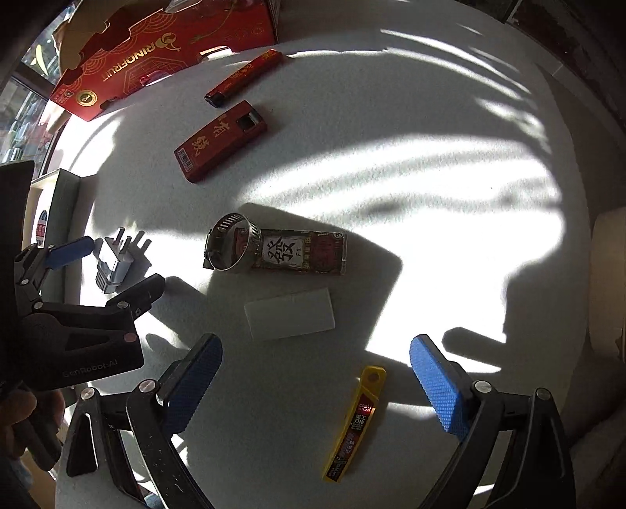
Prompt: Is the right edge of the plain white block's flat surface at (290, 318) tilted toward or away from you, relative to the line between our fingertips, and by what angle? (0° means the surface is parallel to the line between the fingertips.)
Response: toward by 5 degrees

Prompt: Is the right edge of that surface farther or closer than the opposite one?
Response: closer

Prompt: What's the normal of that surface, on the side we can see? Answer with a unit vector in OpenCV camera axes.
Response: (-0.09, -0.07, -0.99)

